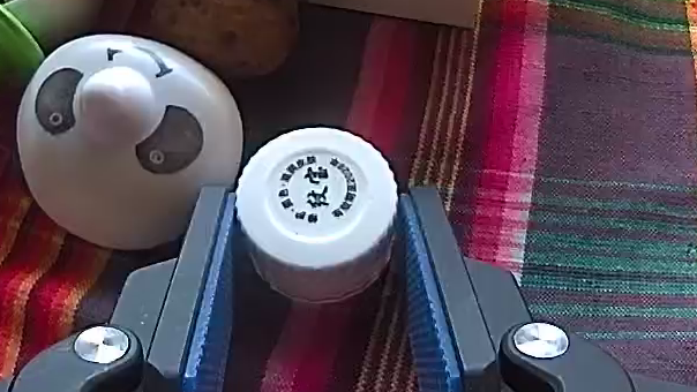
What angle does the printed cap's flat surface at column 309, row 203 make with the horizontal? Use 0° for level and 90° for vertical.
1 degree
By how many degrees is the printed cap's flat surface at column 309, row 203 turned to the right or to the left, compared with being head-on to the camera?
4 degrees to the left
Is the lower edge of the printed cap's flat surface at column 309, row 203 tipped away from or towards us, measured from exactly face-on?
Towards us
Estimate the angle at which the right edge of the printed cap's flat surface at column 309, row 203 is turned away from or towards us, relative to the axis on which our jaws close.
4 degrees towards us
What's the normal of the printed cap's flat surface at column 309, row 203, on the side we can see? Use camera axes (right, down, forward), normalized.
(-0.03, -0.42, -0.91)
